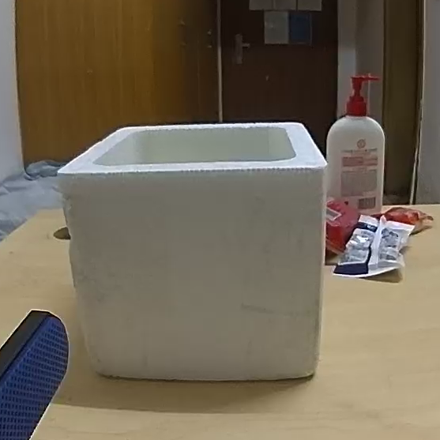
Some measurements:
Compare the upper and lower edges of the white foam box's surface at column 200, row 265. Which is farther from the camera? lower
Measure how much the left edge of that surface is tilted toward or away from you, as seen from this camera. 6° away
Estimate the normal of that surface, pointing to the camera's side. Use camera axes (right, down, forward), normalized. x=-0.06, y=0.34, z=-0.94
